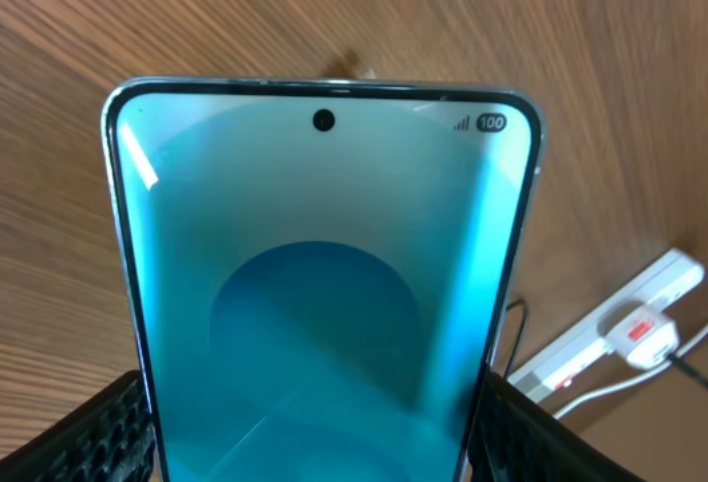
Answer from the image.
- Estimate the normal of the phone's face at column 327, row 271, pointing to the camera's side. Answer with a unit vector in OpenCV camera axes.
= [0.07, 0.36, -0.93]
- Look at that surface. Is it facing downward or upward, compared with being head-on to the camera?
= Downward.
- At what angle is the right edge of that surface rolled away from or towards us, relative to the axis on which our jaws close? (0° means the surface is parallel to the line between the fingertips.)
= Towards us by 1 degree.
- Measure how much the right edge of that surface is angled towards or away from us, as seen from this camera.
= Away from us by 1 degree.
